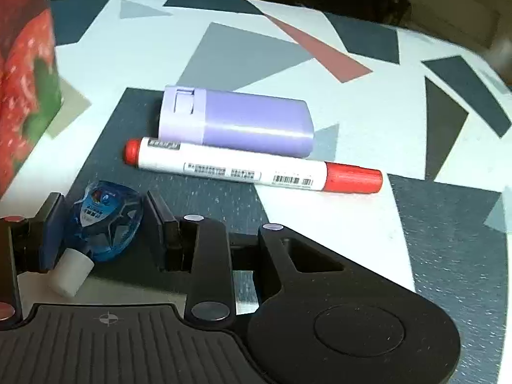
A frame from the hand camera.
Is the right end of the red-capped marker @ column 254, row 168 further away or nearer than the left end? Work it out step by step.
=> Ends: right column 382, row 183; left column 124, row 150
Axis, left to right (right, down, forward): (0.97, 0.13, 0.21)
Result: Further away
